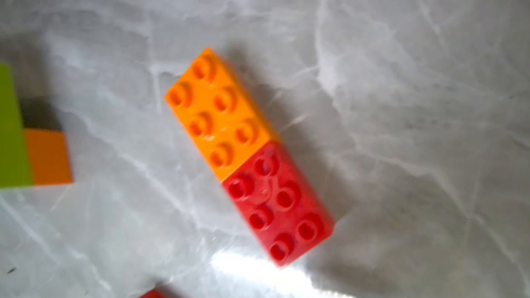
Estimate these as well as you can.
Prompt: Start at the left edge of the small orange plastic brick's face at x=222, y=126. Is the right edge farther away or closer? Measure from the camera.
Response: closer

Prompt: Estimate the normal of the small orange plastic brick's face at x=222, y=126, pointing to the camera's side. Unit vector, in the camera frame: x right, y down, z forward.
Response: (-0.35, -0.07, -0.93)

